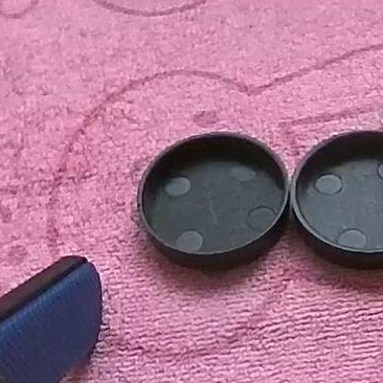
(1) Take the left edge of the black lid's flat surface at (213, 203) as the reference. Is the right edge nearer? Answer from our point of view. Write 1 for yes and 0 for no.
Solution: 1
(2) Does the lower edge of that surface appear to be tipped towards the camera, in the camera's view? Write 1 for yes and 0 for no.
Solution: 1
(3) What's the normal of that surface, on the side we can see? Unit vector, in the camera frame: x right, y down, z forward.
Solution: (-0.17, -0.58, -0.80)
